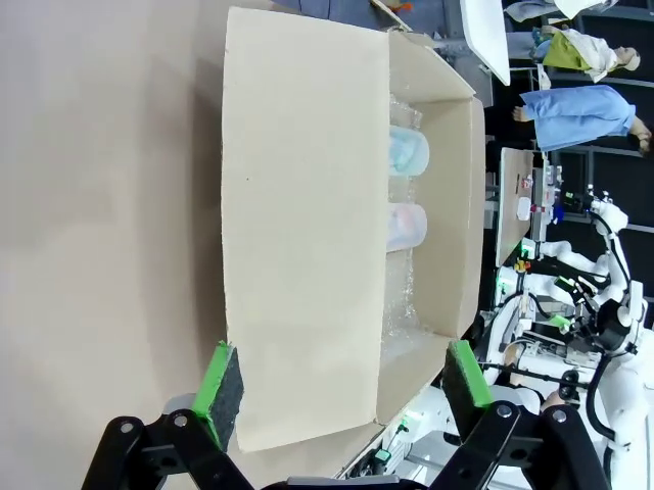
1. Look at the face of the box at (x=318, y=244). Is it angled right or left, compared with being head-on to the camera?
Right.
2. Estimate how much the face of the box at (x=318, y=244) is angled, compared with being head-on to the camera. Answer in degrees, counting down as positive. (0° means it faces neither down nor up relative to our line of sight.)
9
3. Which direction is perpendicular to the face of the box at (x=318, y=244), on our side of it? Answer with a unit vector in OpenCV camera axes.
(0.40, 0.15, -0.90)
